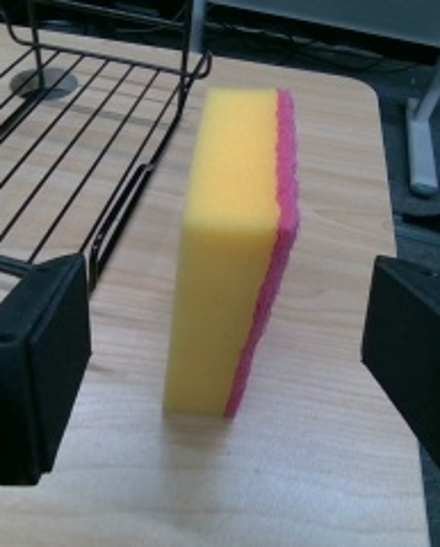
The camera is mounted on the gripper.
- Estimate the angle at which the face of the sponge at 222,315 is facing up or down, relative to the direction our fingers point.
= Down by 32°
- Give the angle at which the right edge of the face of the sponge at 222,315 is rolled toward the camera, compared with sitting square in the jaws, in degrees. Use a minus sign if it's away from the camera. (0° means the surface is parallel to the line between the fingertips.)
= 7
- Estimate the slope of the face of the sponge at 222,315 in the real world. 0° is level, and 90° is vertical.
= 90°
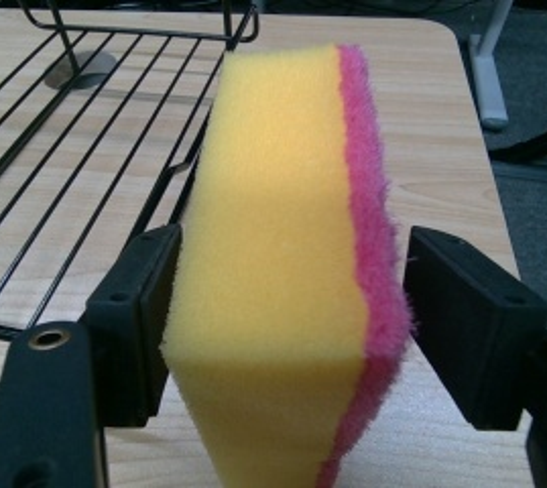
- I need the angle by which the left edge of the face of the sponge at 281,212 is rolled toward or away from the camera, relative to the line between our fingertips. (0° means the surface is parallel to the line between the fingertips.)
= Away by 6°
